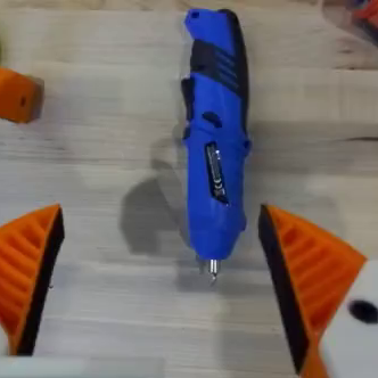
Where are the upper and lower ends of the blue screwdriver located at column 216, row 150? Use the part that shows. column 217, row 8 and column 215, row 281
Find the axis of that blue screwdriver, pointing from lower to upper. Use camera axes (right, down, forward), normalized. x=0.00, y=-1.00, z=-0.02
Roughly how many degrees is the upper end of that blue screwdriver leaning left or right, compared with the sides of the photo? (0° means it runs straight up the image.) 0°.
